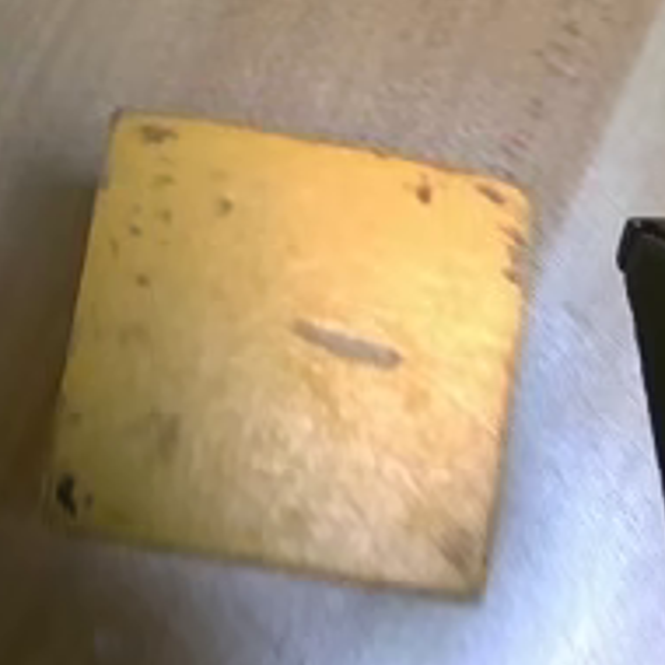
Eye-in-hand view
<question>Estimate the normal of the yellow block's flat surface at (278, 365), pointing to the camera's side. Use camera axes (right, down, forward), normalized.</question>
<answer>[0.14, -0.12, -0.98]</answer>
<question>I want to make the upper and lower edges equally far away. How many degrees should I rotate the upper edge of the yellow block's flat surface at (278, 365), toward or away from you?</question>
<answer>Turn it toward me by 5 deg</answer>
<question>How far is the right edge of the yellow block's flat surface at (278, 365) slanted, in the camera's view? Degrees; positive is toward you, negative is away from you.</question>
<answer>-6</answer>
